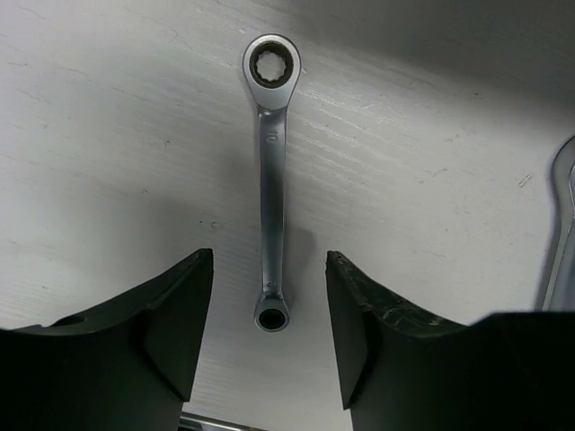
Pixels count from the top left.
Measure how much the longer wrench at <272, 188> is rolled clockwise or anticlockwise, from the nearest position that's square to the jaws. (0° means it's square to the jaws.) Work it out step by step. Ends: upper <273, 34>; lower <271, 331>
Axis, lower to upper (right, down, forward): [0.02, -0.92, -0.40]
Fingers: [0.00, -0.77, 0.64]
Result: clockwise by 1°
